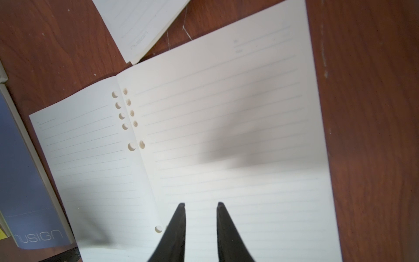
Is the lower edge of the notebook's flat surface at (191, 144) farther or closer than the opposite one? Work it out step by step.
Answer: Normal (right, down, forward): (-0.22, 0.22, -0.95)
Result: Farther.
